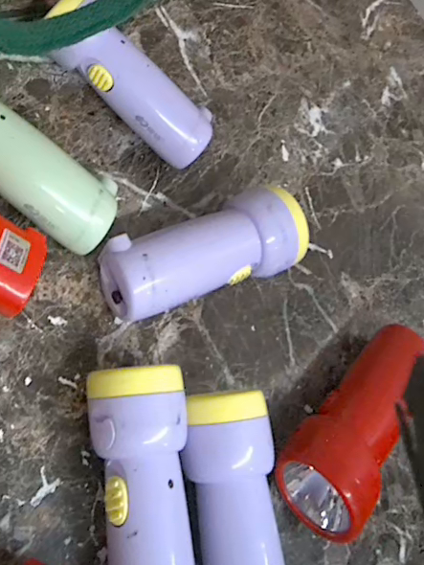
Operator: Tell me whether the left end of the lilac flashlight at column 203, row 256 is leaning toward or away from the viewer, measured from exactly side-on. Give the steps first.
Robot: Ends: left column 103, row 295; right column 305, row 217
Axis, right to left (right, down, forward): (-0.78, 0.31, -0.54)
Result: toward
